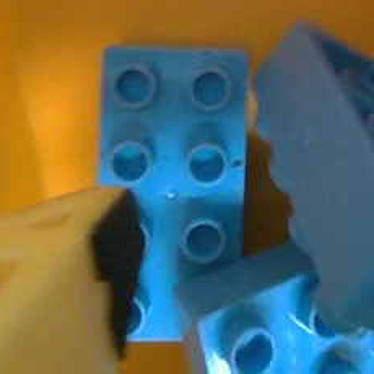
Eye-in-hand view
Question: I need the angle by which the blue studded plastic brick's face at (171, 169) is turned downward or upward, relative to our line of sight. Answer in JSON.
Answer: {"direction": "down", "degrees": 14}

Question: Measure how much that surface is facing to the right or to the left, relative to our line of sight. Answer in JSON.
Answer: {"direction": "left", "degrees": 9}

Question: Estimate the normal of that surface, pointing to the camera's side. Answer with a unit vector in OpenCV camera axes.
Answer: x=-0.13, y=0.26, z=-0.96

